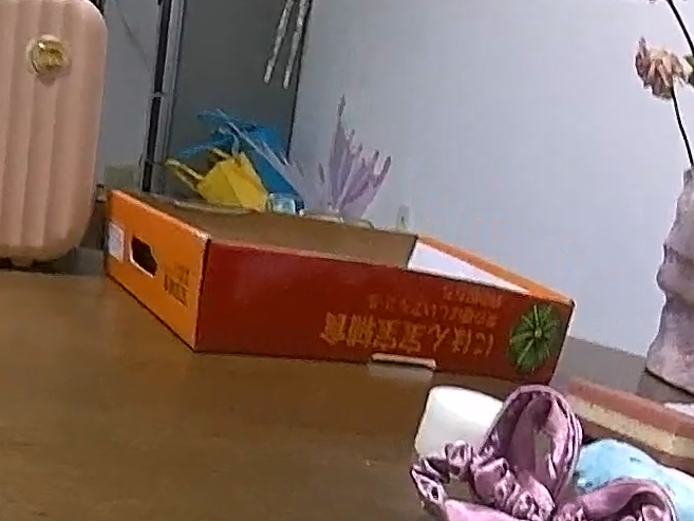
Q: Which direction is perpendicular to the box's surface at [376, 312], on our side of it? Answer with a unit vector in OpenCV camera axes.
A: x=0.50, y=0.26, z=-0.82
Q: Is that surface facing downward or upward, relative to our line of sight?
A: down
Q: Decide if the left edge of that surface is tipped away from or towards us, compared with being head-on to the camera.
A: towards
